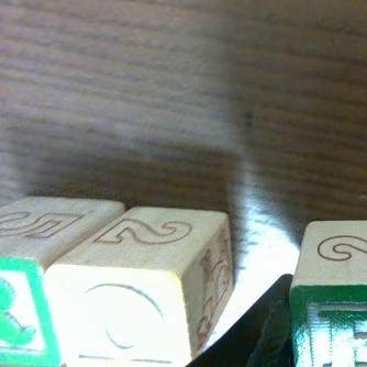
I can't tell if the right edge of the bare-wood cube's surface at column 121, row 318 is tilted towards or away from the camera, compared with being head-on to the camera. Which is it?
towards
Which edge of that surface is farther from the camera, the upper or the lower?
lower
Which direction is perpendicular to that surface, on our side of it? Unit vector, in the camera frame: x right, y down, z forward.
[-0.41, 0.34, -0.84]
